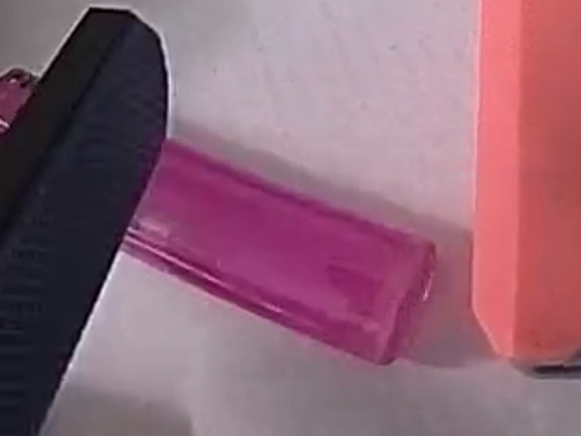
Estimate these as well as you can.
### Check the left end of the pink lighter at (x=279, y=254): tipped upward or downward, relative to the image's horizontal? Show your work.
Ends: left (x=144, y=187); right (x=417, y=315)
Result: Up

